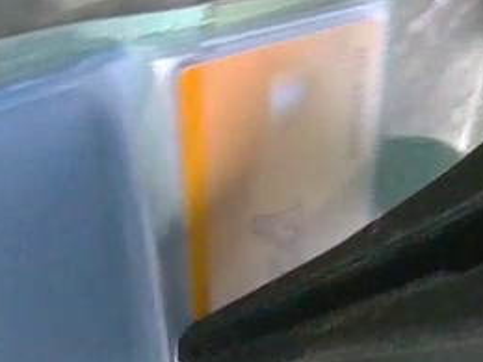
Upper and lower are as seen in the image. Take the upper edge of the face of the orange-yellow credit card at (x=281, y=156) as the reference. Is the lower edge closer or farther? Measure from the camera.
Farther

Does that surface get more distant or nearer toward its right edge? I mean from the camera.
More distant

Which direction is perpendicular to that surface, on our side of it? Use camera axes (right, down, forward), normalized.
x=0.68, y=0.21, z=-0.70

